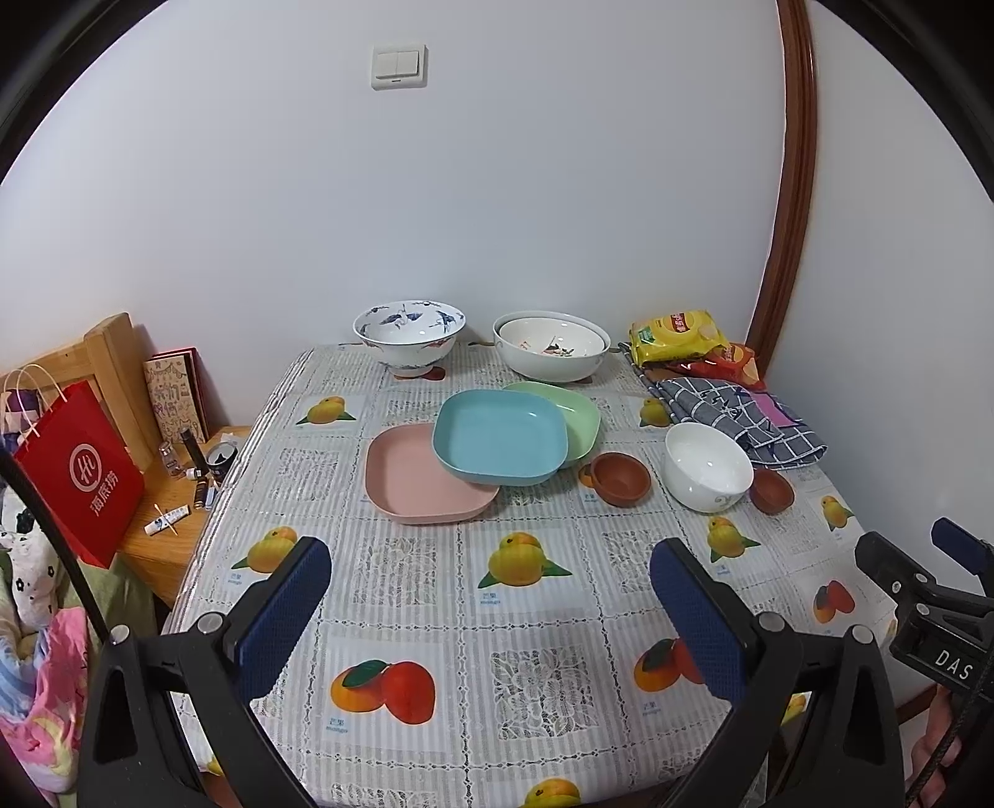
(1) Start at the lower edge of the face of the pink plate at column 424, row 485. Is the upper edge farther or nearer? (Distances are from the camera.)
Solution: farther
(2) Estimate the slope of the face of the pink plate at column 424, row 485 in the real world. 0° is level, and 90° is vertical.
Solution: 6°
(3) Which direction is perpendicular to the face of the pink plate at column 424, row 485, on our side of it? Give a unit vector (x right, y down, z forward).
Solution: [-0.01, -0.78, -0.63]
